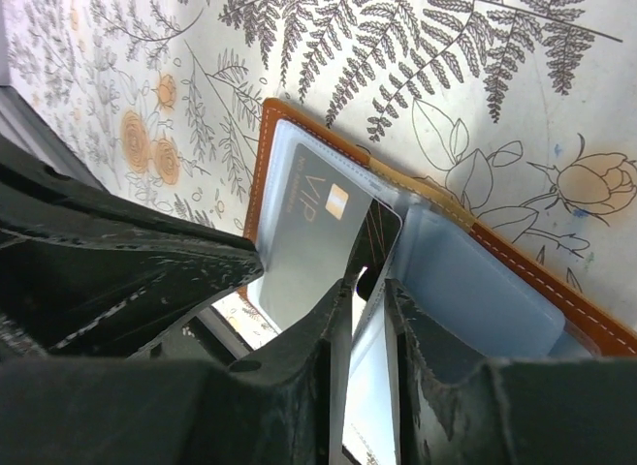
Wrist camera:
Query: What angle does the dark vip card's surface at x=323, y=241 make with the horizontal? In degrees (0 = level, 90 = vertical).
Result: 3 degrees
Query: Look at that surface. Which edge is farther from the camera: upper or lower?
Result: lower
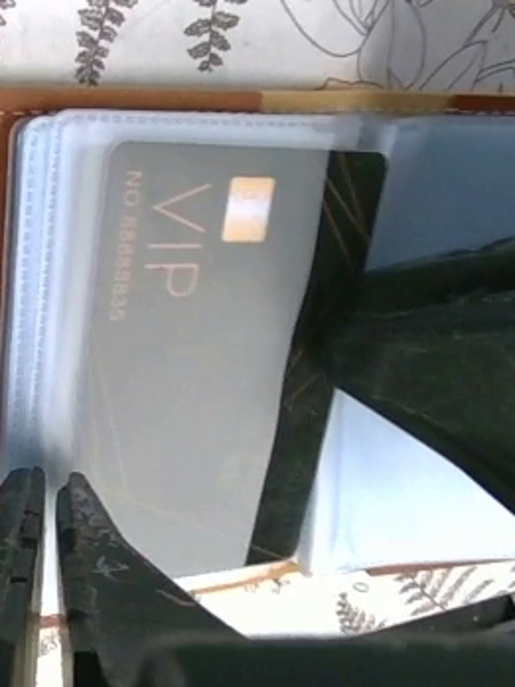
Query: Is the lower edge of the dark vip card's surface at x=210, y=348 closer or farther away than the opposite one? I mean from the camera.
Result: farther away
